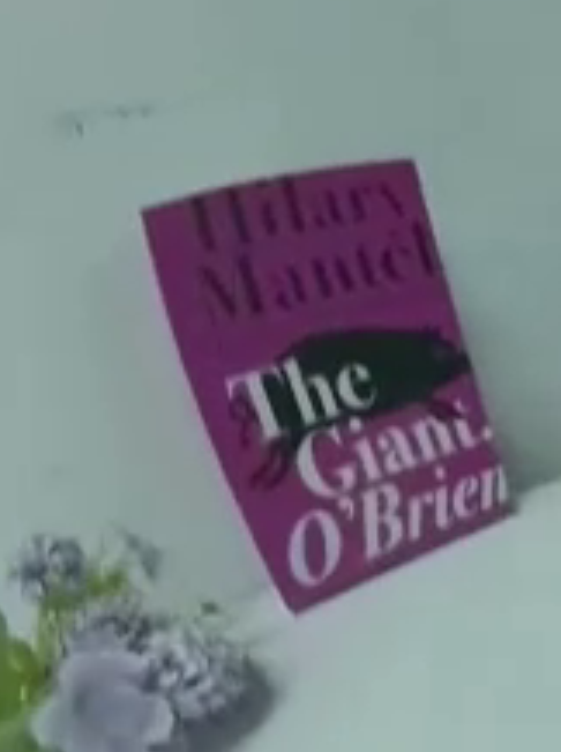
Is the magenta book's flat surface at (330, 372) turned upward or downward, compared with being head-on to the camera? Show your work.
Normal (right, down, forward): (0.06, -0.19, -0.98)
Result: Up
